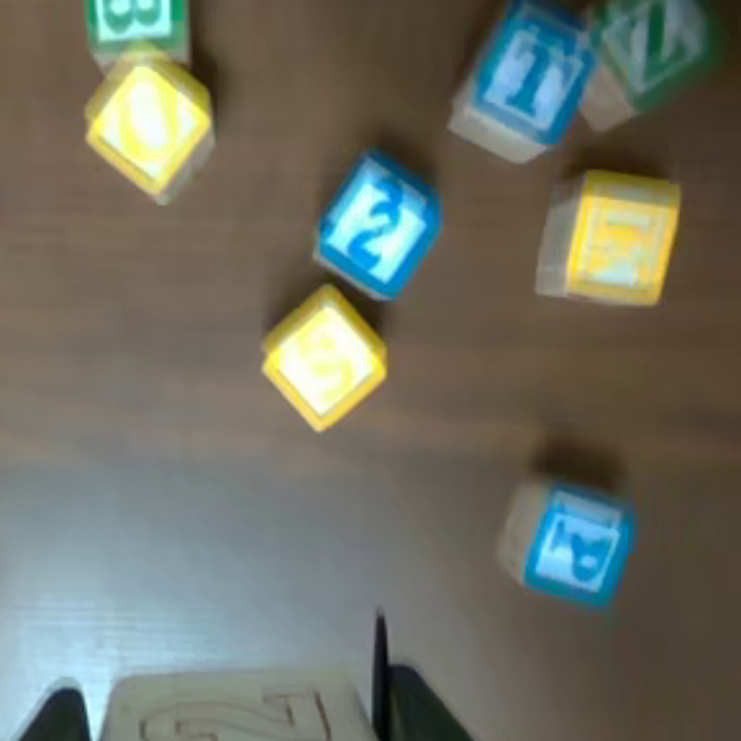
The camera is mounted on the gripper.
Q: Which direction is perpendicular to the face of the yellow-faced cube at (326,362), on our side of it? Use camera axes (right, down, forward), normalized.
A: (0.13, 0.12, -0.98)
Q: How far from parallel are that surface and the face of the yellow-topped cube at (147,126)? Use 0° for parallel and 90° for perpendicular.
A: 2 deg.
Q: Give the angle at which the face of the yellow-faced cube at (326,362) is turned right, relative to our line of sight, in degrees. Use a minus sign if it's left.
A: 5
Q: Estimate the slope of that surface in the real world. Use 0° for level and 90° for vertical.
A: 2 deg.
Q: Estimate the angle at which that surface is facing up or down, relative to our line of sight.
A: 6 deg down.
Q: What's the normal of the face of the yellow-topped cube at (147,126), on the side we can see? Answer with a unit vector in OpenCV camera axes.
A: (0.13, 0.15, -0.98)
